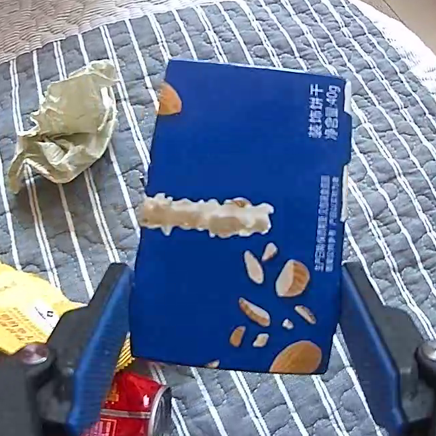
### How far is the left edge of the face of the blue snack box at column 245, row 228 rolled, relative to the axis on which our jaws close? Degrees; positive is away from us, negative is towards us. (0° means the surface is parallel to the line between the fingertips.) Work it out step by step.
Normal (right, down, forward): x=-0.05, y=-0.07, z=-1.00
Line between the fingertips: x=1.00, y=0.01, z=-0.02
Result: 2

